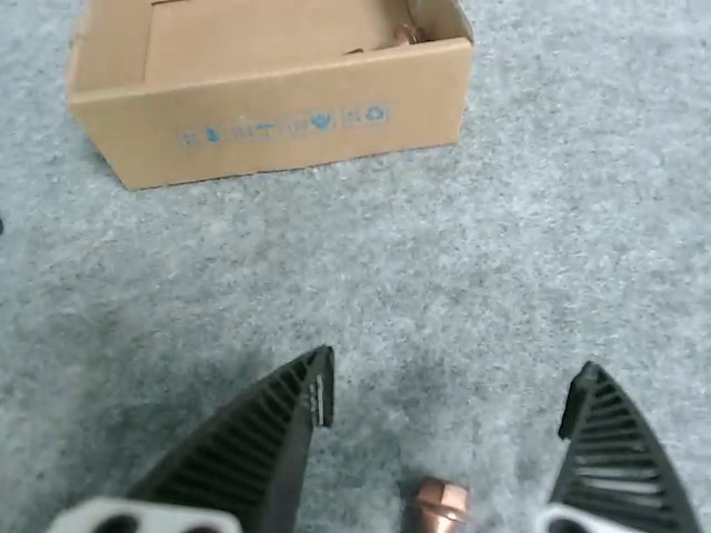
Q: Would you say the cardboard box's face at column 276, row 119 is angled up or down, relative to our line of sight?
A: down
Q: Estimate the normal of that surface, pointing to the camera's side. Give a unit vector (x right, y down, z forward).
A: x=0.15, y=0.83, z=-0.53
